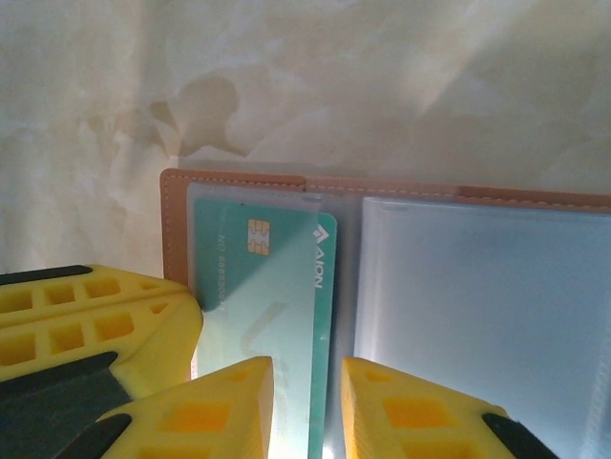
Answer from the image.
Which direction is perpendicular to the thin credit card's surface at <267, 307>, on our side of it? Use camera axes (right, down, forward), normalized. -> x=-0.43, y=0.15, z=-0.89
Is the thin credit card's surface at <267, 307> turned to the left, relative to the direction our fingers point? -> yes
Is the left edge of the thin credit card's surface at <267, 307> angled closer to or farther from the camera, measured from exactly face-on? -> farther
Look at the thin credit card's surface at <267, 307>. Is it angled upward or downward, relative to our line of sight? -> down
